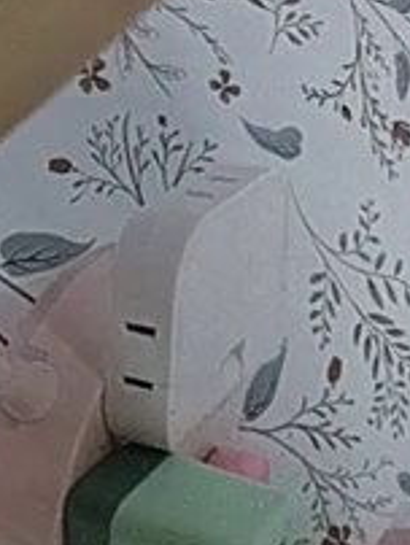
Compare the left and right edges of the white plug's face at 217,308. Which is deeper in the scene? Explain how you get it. Normal (right, down, forward): [0.76, 0.24, -0.60]
Result: The right edge.
